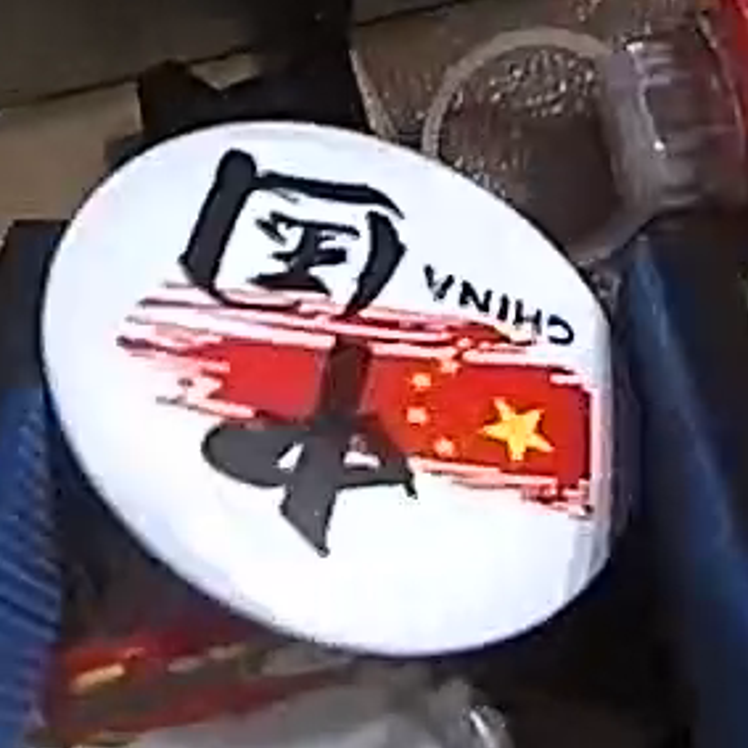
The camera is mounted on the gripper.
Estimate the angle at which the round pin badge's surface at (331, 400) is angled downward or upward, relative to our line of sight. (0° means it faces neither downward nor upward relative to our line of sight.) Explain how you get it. Normal (right, down, forward): x=0.29, y=-0.54, z=-0.79
Result: 33 degrees up
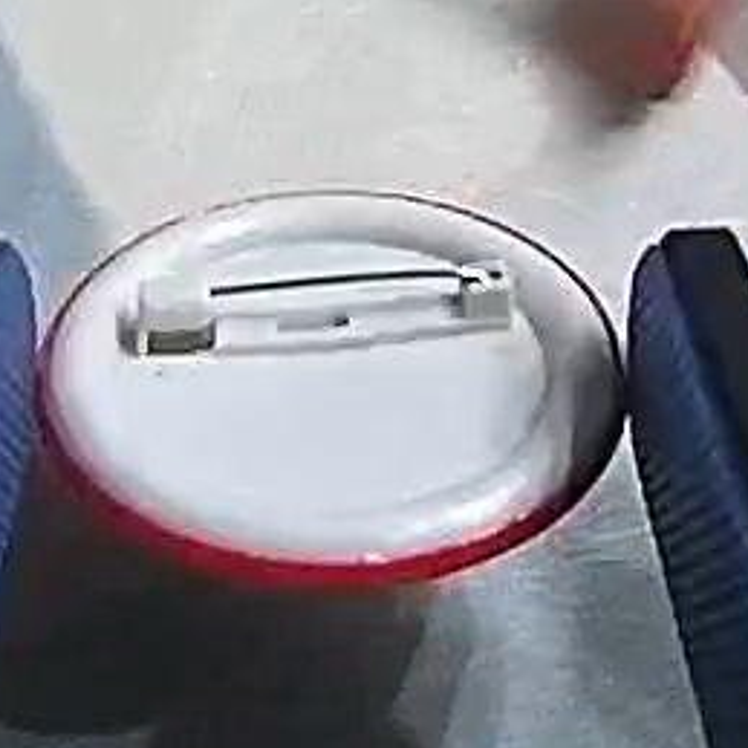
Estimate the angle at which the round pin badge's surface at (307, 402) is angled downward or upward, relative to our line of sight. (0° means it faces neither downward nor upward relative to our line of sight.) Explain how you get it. Normal (right, down, forward): x=-0.02, y=-0.49, z=-0.87
Result: 29 degrees up
